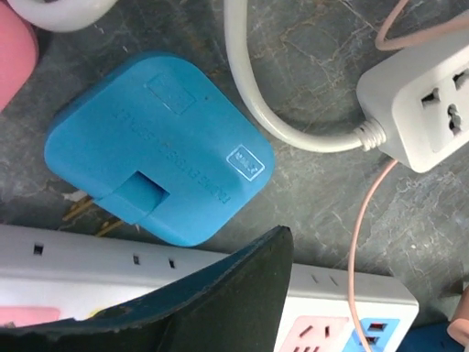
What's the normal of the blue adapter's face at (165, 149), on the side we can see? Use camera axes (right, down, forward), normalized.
(0.27, 0.38, -0.88)
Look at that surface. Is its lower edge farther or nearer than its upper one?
Farther
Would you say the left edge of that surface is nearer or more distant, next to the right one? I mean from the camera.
Nearer
